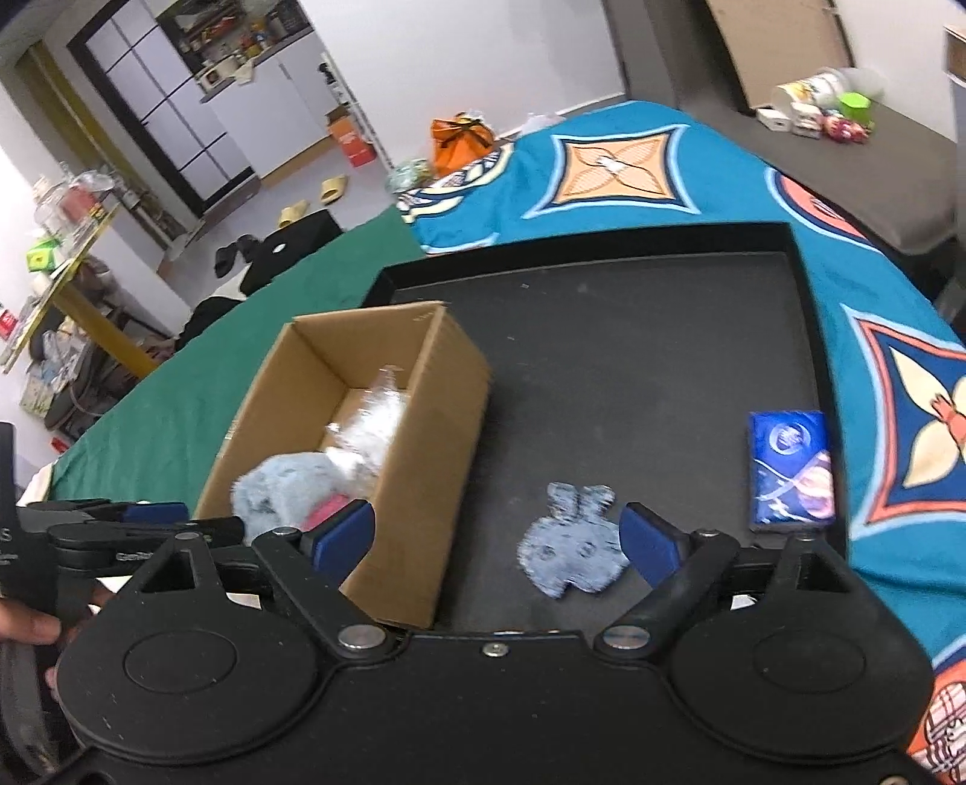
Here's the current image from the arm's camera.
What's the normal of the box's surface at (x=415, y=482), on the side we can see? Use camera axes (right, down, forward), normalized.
[0.86, -0.05, -0.51]
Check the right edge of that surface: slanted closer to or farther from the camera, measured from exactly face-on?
Farther.
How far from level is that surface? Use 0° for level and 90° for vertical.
84 deg.
